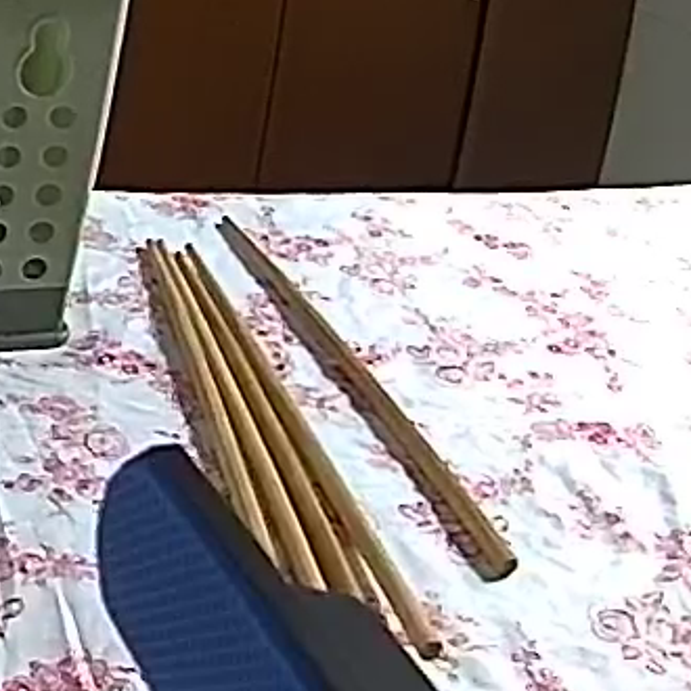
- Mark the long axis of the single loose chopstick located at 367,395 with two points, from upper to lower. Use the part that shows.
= 216,216 and 508,577
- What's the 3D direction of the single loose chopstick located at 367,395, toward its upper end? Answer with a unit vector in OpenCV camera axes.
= x=-0.44, y=-0.48, z=0.76
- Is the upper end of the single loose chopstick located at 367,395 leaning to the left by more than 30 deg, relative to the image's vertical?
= yes
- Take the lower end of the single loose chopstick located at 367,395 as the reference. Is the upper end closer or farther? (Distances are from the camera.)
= farther
